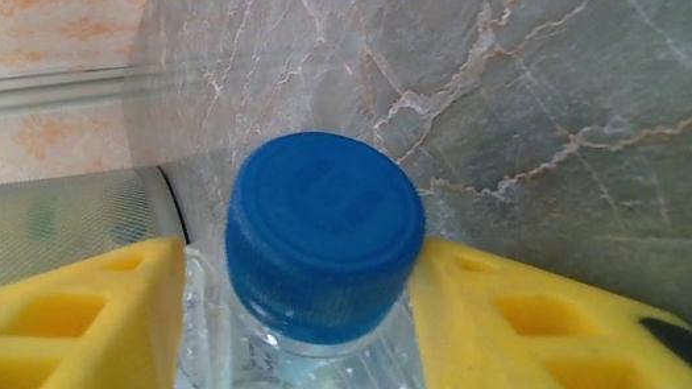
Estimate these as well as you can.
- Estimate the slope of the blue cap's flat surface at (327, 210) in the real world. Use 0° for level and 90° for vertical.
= 84°.
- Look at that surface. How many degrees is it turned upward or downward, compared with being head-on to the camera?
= Up by 34°.
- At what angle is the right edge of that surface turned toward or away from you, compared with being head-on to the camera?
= Away by 10°.
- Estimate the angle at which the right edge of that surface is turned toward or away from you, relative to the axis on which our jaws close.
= Away by 6°.
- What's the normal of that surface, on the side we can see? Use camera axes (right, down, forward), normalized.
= [0.17, -0.58, -0.80]
